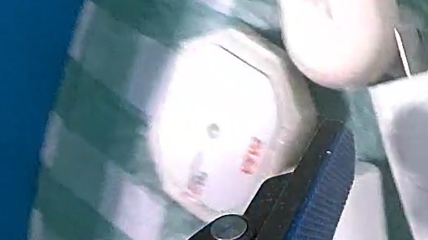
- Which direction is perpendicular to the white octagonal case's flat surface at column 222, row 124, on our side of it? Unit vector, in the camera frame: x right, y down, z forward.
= (-0.52, 0.12, -0.85)
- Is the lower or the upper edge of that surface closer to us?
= Upper.
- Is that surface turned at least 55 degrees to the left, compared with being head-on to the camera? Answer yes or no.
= No.
